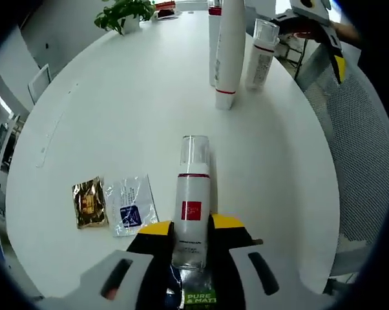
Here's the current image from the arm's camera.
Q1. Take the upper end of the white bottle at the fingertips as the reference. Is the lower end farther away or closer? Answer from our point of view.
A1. Closer.

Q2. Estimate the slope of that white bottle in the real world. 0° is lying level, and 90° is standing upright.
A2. 5 degrees.

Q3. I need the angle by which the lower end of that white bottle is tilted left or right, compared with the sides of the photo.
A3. Left by 2 degrees.

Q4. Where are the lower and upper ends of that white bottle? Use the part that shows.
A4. (189, 268) and (194, 136)

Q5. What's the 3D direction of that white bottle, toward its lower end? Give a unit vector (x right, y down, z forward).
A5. x=-0.02, y=0.87, z=-0.49

